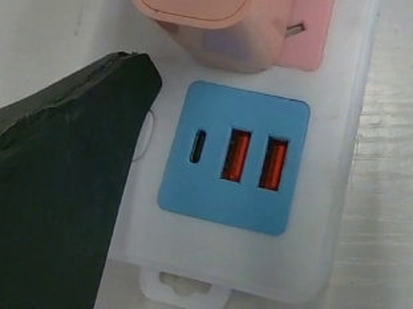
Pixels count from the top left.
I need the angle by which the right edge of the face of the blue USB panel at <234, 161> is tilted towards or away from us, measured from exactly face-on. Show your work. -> Normal (right, down, forward): [-0.28, -0.02, -0.96]
Result: Towards us by 14°
